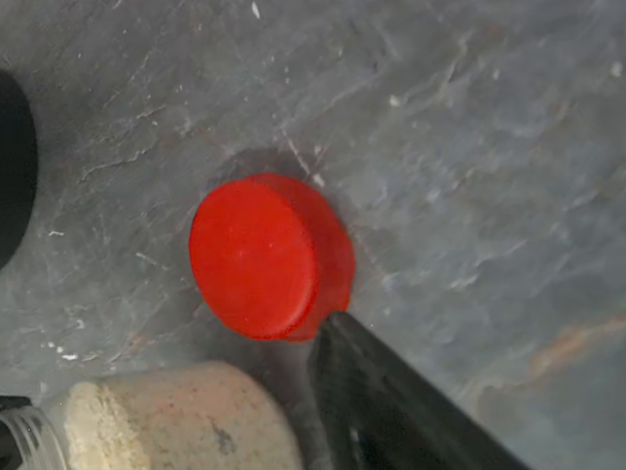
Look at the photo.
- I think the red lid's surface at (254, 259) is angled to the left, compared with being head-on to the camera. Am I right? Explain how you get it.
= Normal (right, down, forward): (-0.41, 0.05, -0.91)
Result: Yes
